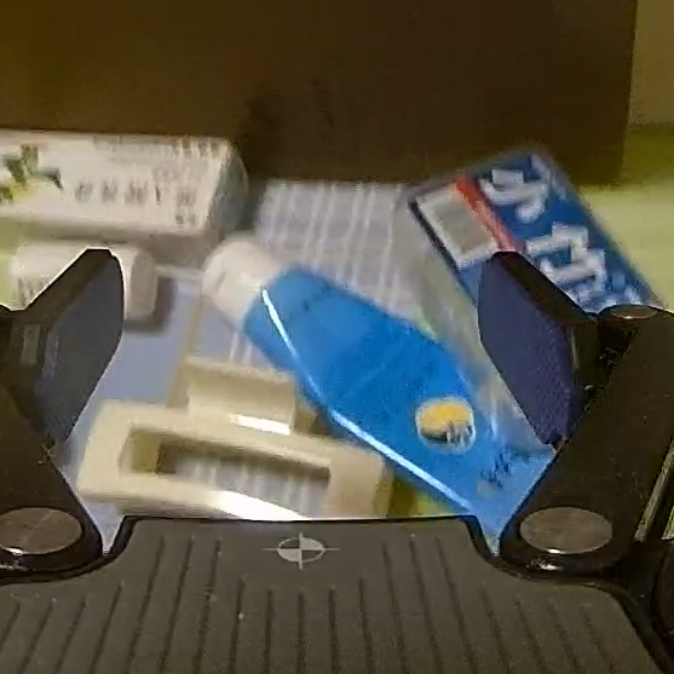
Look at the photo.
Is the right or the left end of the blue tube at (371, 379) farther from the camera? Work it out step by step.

Ends: right (525, 506); left (221, 245)
Axis, left to right (right, down, forward): (0.73, 0.65, -0.22)
Result: the left end

